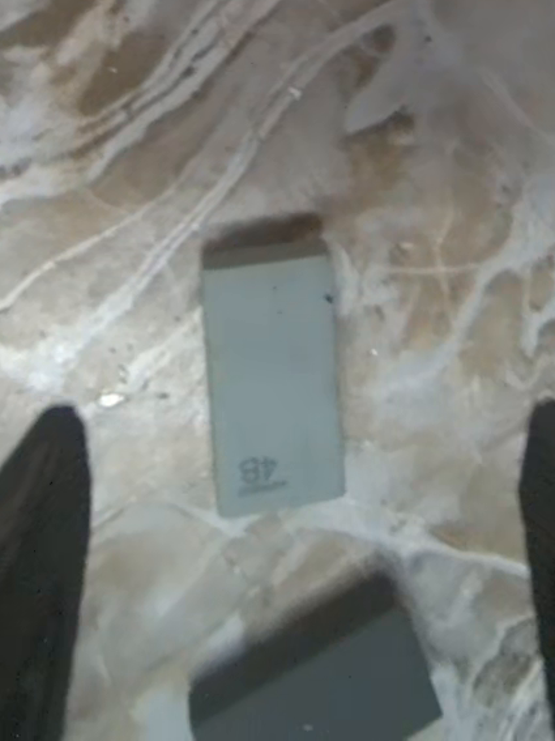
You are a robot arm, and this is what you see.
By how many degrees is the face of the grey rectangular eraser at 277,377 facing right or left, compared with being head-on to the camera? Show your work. Normal (right, down, forward): [0.10, 0.43, -0.90]
Result: right by 6 degrees
